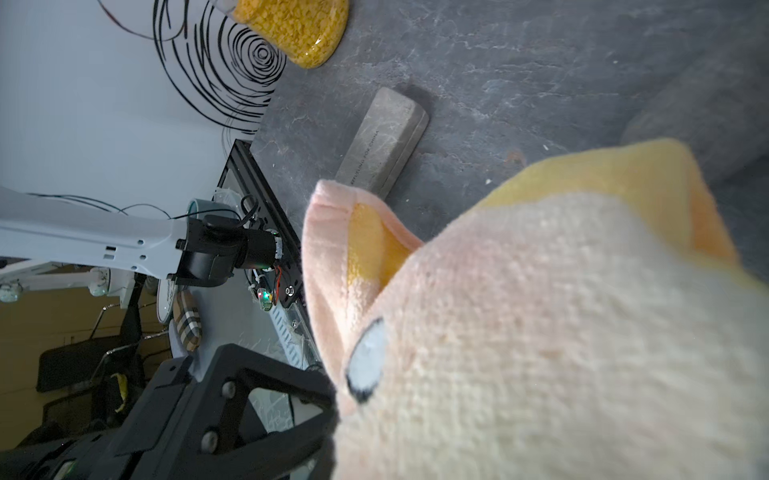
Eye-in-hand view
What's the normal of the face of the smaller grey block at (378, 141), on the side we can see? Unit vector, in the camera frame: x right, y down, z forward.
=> x=-0.60, y=-0.09, z=-0.80
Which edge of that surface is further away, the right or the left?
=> The left edge.
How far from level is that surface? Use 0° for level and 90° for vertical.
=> 0 degrees.
